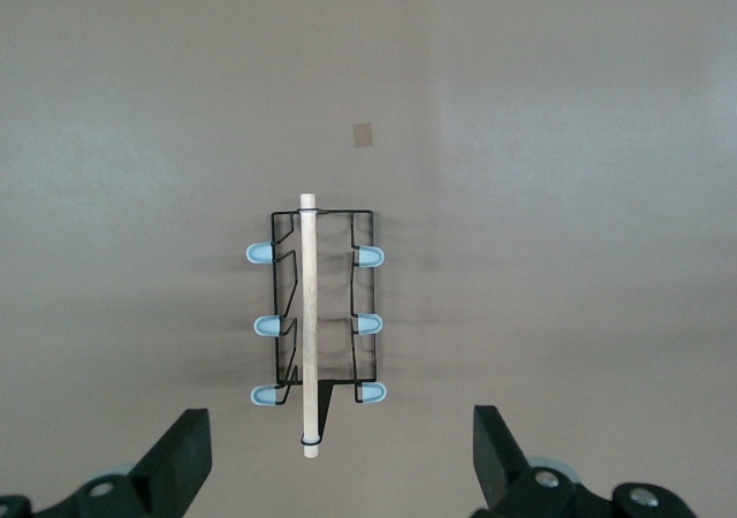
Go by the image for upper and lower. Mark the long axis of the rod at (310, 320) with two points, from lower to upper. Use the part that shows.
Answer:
(311, 457) and (309, 193)
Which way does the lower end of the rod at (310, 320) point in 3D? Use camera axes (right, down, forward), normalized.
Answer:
x=0.00, y=1.00, z=0.09
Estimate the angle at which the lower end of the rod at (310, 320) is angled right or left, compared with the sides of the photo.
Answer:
0 deg
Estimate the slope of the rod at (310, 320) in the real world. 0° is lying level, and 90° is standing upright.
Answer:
0 deg
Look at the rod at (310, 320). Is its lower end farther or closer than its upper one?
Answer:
farther
